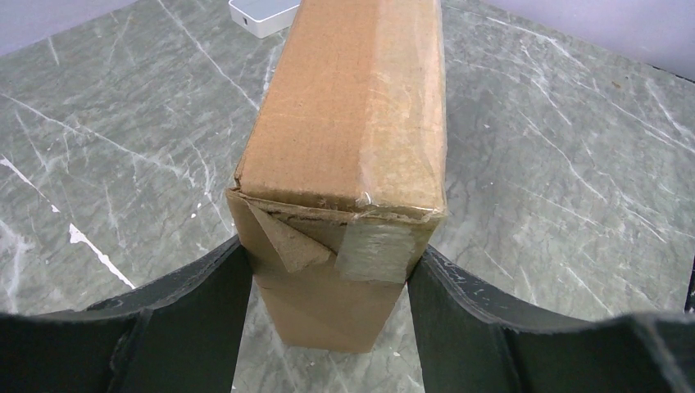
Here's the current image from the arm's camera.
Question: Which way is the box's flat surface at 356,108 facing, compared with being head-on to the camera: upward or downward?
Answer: Up

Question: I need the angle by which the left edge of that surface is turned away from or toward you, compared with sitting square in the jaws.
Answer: 2° toward

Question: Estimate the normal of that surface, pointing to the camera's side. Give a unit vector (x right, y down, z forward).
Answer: (0.03, -0.53, -0.85)

